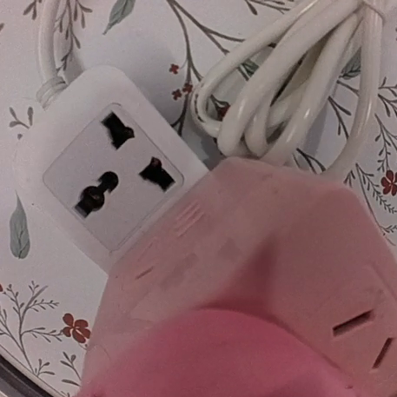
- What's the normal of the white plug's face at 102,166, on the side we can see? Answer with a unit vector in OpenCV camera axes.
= x=0.14, y=0.23, z=-0.96
